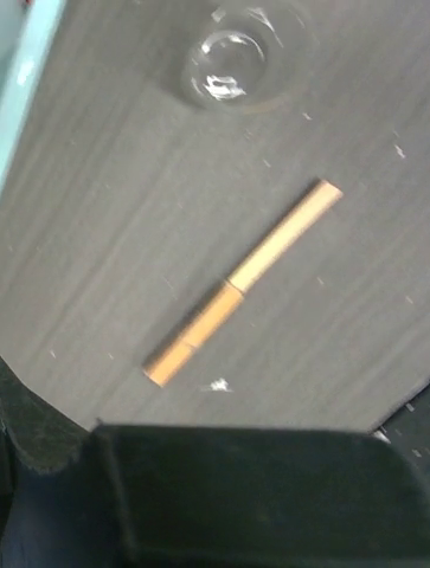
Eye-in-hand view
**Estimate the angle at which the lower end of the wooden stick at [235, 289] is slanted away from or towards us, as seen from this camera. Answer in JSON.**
{"direction": "away", "degrees": 1}

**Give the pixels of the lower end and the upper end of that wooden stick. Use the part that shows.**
[152, 381] and [330, 183]

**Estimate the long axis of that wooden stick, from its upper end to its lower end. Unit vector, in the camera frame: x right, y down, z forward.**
[-0.62, 0.79, 0.03]

